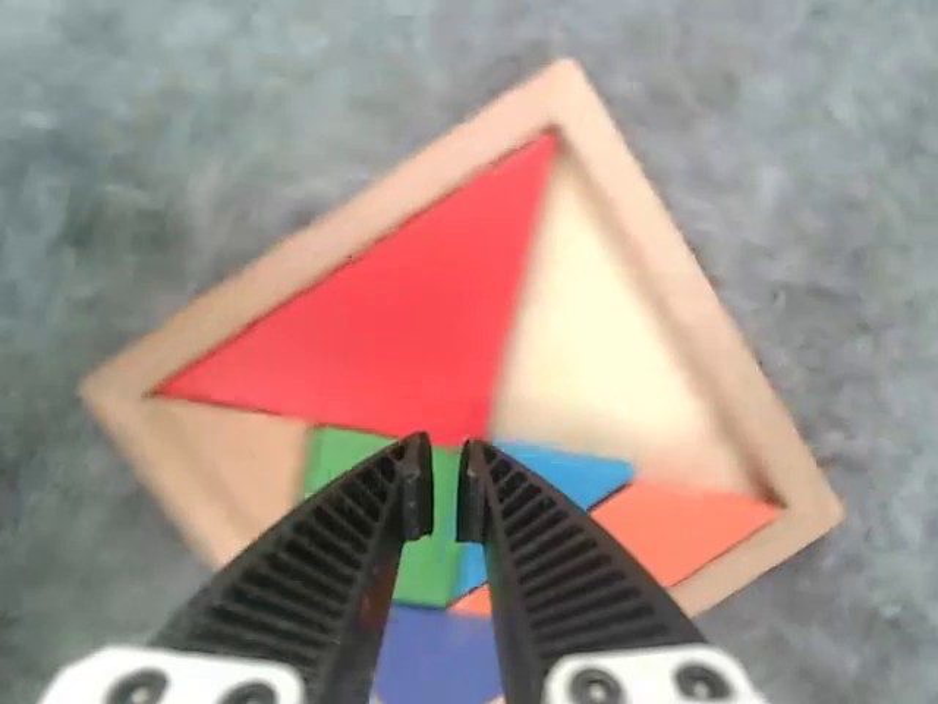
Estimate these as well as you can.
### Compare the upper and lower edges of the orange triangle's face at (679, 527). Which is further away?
The lower edge

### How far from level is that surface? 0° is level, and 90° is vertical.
1 deg

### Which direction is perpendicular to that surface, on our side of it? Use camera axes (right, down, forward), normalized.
x=0.03, y=0.13, z=-0.99

